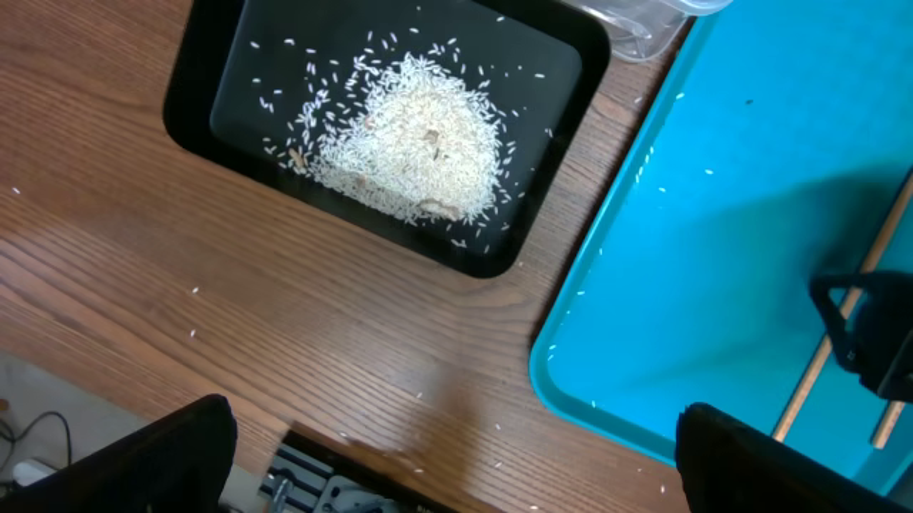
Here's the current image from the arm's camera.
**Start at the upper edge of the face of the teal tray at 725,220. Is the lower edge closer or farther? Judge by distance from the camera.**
farther

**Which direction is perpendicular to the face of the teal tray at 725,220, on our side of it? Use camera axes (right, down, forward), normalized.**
x=-0.08, y=0.20, z=-0.98

